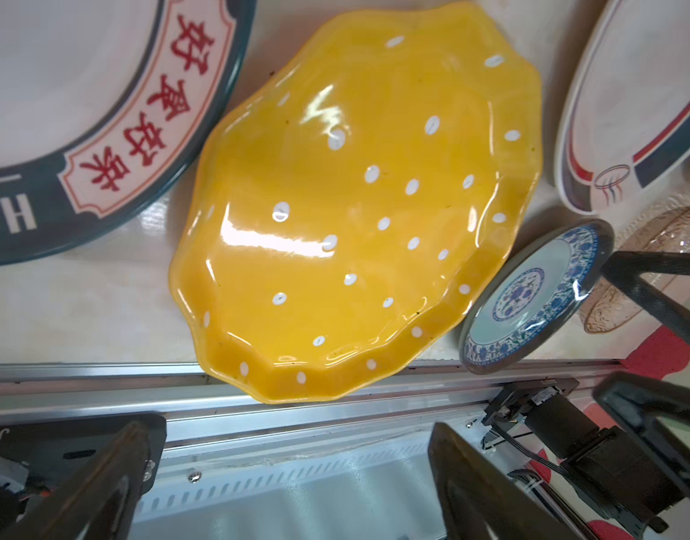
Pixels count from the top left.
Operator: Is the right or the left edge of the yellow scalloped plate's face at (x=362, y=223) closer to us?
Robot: Left.
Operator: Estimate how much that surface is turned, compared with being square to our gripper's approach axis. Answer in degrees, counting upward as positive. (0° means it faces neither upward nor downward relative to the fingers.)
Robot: -7
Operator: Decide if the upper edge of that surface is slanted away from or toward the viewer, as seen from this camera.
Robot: Toward.
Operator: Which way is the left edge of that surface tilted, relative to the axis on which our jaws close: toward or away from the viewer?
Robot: Toward.
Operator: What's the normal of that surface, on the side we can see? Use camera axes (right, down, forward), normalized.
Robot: (0.48, 0.54, -0.69)
